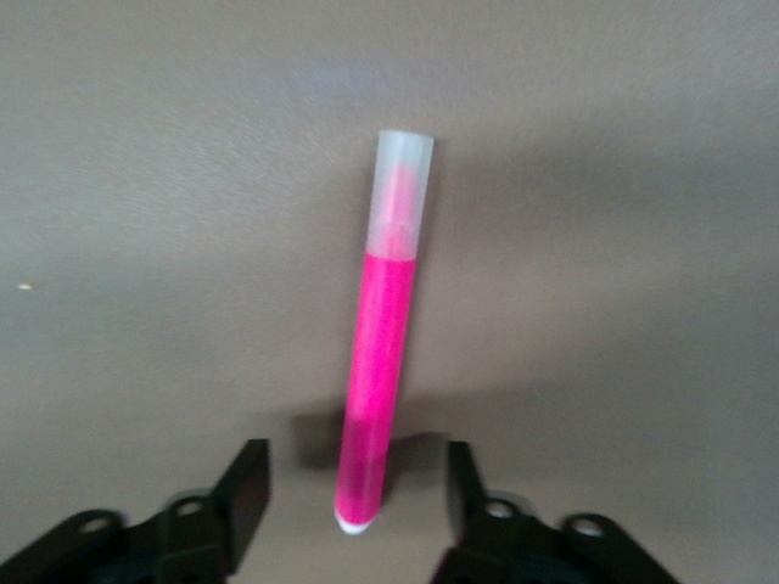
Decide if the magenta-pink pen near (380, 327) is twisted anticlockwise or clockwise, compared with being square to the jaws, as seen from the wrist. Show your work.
Ends: lower (351, 534); upper (407, 132)
Axis, upper to lower (right, down, forward): (-0.14, 0.97, 0.21)
Fingers: (0.00, -0.11, 0.99)
Result: clockwise

